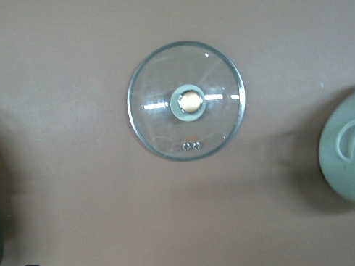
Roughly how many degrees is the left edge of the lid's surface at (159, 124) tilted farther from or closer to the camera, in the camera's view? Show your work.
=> Normal (right, down, forward): [0.11, 0.02, -0.99]
Result: Closer by 3 degrees
